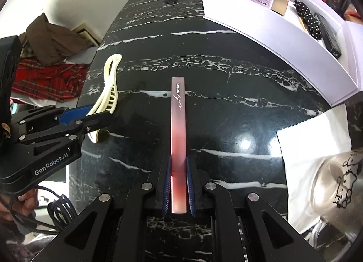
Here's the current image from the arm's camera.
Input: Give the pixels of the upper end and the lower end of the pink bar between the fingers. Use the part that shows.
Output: x=178, y=77 and x=178, y=213
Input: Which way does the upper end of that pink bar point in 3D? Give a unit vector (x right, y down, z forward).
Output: [-0.01, -0.98, 0.17]
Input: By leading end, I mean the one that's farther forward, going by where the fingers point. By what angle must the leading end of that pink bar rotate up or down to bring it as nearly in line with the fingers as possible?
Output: Turn it 61° down.
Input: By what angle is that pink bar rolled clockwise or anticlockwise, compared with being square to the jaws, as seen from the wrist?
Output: 0°.
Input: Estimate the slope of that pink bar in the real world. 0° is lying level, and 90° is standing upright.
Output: 1°.
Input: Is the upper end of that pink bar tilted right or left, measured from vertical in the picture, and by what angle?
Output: 0°.
